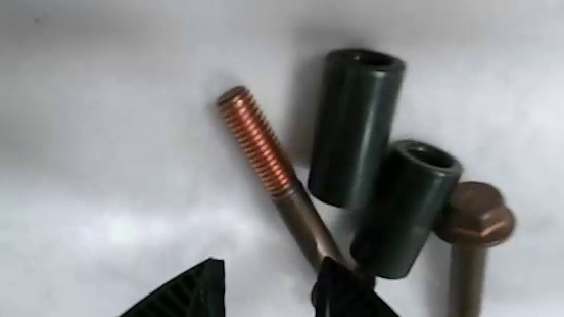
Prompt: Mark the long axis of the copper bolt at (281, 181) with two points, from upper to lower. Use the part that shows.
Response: (230, 90) and (332, 271)

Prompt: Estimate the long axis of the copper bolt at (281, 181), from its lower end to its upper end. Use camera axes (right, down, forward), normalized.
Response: [-0.44, -0.80, -0.41]

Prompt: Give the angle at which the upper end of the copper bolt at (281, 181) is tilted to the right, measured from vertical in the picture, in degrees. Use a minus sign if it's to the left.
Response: -29

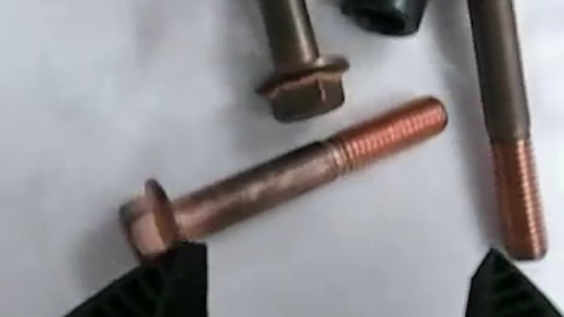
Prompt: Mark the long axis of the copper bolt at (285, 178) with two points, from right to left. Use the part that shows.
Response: (446, 112) and (129, 243)

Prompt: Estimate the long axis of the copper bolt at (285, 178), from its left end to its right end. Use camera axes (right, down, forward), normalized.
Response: [0.89, -0.36, 0.29]

